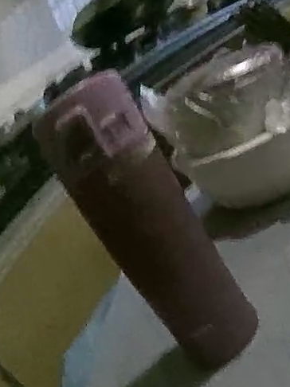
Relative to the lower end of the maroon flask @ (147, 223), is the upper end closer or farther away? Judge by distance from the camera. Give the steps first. Ends: upper (74, 86); lower (234, 356)
Axis, lower to upper (right, down, forward): (-0.50, -0.80, -0.33)
Result: Closer
